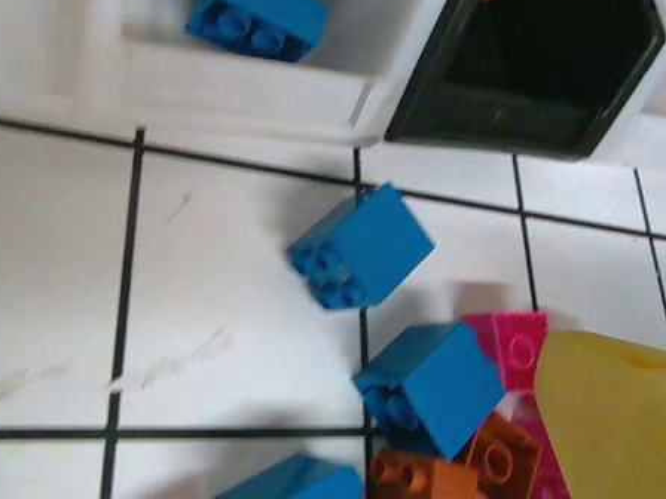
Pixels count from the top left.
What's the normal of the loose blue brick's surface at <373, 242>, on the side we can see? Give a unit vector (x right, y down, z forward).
[0.52, -0.17, -0.84]
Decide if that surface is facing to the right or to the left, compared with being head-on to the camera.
right
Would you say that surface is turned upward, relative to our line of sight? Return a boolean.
true
